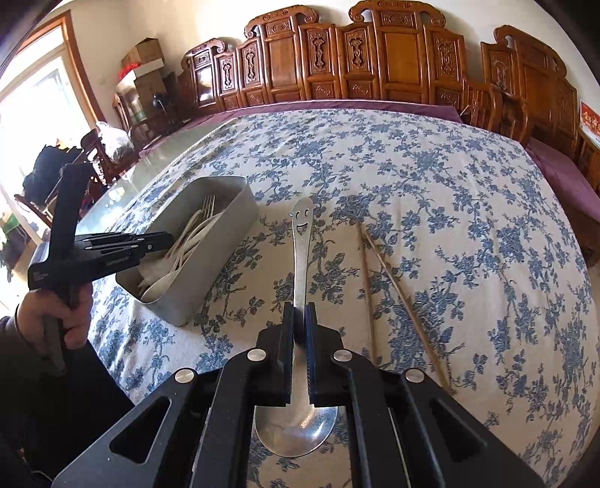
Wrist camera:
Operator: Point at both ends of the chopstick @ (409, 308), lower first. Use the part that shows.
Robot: (449, 395) and (359, 223)
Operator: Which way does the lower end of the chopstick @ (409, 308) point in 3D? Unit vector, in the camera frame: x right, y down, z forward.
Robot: (0.26, 0.70, -0.67)
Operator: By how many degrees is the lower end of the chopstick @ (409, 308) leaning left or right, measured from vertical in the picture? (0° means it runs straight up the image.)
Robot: 28 degrees right
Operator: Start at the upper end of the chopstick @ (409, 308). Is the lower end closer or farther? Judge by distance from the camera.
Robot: closer
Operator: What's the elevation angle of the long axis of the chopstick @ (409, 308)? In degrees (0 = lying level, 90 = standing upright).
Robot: 1 degree
